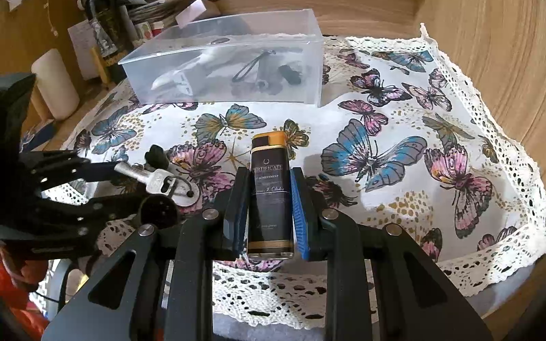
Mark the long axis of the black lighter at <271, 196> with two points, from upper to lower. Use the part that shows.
<270, 131> and <271, 260>
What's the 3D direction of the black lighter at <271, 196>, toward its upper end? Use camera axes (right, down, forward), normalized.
(-0.01, -0.87, 0.49)
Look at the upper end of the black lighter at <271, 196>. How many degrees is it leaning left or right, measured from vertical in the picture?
0°
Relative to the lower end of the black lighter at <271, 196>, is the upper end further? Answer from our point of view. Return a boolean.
true
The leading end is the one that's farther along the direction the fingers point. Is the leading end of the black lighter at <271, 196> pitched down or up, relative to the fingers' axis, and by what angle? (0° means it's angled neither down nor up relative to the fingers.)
33° up
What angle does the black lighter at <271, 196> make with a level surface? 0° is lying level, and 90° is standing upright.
5°
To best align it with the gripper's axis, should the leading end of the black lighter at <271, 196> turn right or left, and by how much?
0°
